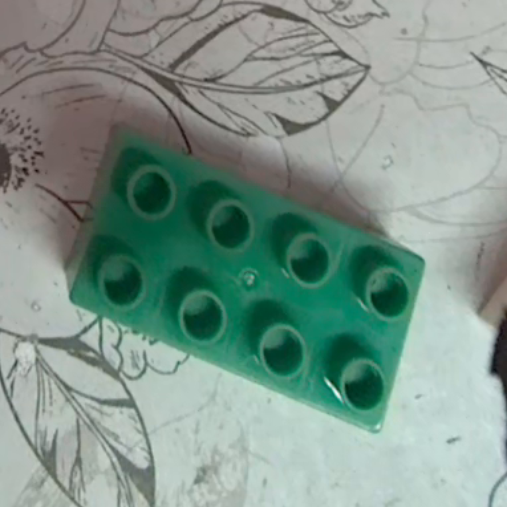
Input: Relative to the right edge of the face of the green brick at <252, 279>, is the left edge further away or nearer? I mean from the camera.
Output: nearer
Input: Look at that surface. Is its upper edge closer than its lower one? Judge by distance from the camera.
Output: yes
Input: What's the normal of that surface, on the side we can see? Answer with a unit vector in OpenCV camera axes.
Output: [0.23, 0.21, -0.95]
